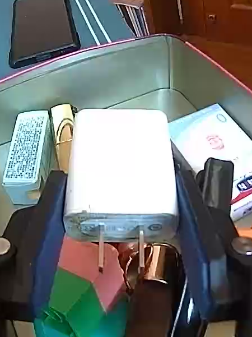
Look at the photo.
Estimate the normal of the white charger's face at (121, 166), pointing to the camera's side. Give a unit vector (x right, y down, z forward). [0.02, -0.59, -0.81]
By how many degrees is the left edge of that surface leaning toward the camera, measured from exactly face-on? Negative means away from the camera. 1
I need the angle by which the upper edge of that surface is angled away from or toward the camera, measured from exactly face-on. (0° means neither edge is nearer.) 36 degrees away.
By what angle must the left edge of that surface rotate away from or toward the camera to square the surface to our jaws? 0 degrees.
